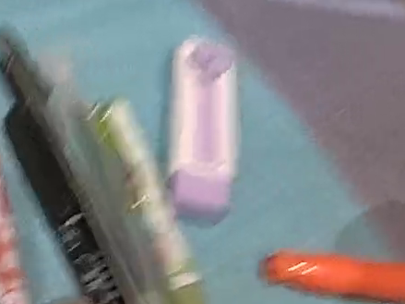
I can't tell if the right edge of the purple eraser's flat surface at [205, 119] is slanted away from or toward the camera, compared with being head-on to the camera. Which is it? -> Away from the camera
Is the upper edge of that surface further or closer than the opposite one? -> Further
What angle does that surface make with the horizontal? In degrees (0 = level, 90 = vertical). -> 2°
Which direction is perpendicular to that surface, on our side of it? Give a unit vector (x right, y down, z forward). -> (0.31, -0.56, -0.77)
